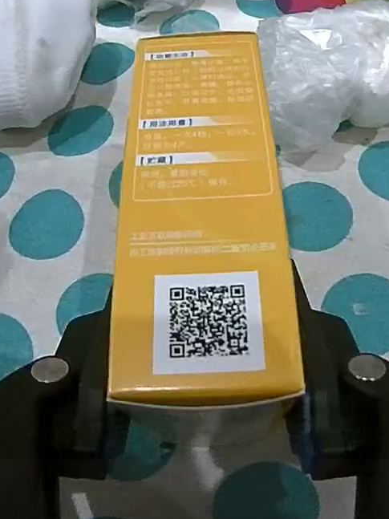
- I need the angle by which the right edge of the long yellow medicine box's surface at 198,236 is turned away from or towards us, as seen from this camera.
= Towards by 5 deg
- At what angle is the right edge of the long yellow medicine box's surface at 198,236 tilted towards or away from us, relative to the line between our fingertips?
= Towards by 4 deg
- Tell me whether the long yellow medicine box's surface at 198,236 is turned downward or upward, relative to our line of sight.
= Up
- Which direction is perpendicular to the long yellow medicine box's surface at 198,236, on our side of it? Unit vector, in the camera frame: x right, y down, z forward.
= x=-0.08, y=-0.43, z=-0.90
